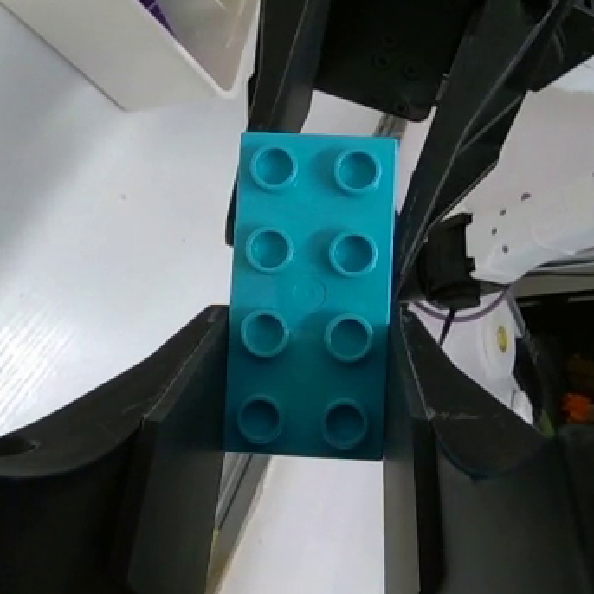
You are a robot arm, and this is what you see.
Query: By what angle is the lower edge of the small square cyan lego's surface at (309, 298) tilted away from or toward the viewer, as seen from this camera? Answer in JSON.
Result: {"direction": "away", "degrees": 2}
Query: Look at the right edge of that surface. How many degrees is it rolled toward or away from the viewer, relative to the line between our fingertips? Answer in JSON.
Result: {"direction": "toward", "degrees": 2}
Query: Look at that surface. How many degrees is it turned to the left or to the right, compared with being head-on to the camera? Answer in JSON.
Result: {"direction": "left", "degrees": 4}
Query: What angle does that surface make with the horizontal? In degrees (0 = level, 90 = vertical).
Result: 60°.
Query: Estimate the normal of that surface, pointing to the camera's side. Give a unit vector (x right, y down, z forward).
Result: x=-0.08, y=0.03, z=-1.00
